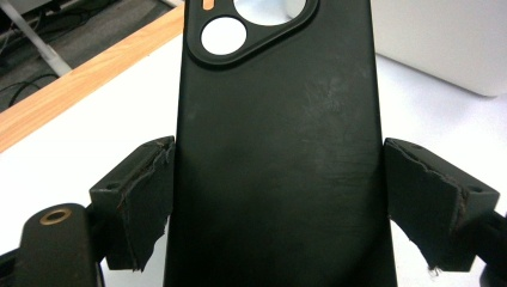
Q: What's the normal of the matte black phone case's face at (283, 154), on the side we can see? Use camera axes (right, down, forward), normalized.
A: (0.03, -0.18, -0.98)
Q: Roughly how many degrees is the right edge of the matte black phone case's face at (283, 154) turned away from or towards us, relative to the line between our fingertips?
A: 2° away
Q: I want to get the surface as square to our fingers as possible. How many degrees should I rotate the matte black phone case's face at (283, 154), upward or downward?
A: turn it 28° down
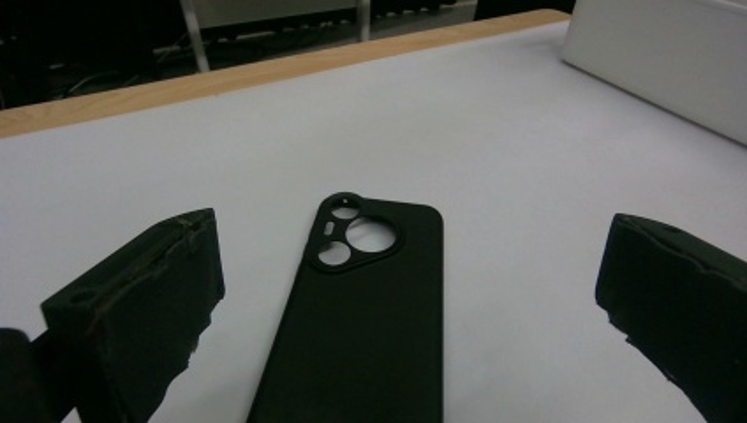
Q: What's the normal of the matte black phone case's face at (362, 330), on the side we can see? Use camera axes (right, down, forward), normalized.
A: (0.05, -0.72, -0.69)
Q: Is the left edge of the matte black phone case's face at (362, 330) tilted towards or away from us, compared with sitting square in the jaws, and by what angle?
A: 3° towards
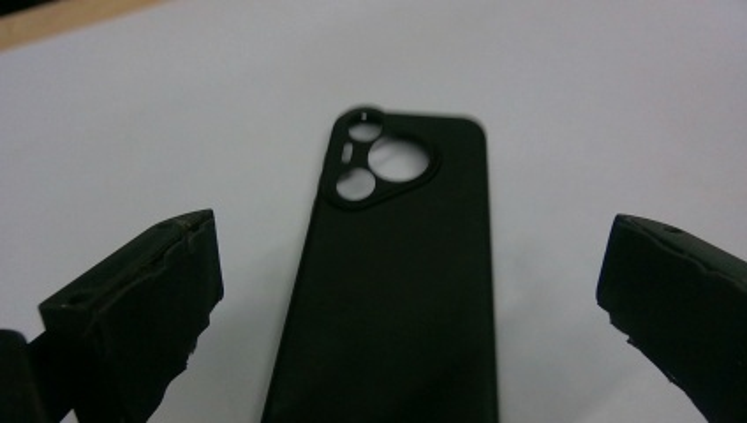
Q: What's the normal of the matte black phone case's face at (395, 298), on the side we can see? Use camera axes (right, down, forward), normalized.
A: (-0.03, -0.53, -0.85)
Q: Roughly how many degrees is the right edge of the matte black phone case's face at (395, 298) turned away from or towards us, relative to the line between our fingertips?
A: 2° towards
